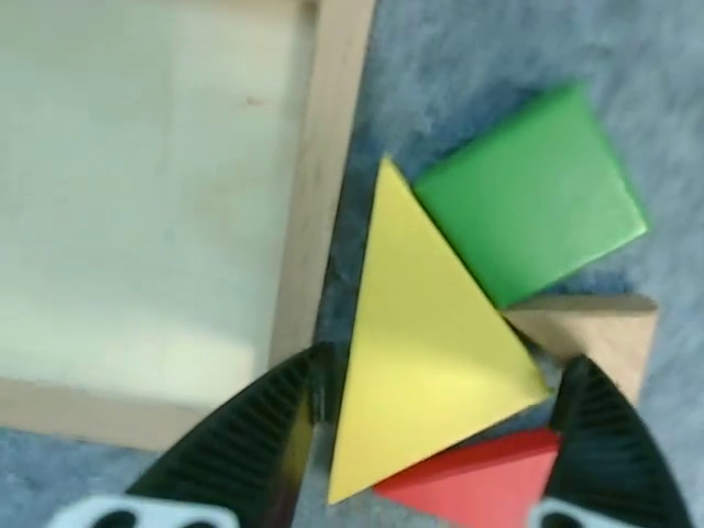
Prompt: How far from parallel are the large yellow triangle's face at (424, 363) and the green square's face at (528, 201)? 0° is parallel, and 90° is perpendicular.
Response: 3°

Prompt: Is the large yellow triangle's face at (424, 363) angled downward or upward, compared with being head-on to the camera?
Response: Downward

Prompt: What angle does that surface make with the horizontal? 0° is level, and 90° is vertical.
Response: 2°

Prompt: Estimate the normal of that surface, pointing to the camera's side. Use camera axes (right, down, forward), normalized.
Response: [-0.05, 0.39, -0.92]

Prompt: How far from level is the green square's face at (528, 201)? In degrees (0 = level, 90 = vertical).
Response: 2°

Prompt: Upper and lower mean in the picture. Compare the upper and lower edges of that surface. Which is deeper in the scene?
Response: The lower edge

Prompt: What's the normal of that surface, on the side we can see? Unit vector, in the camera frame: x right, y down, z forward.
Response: [-0.08, 0.42, -0.90]

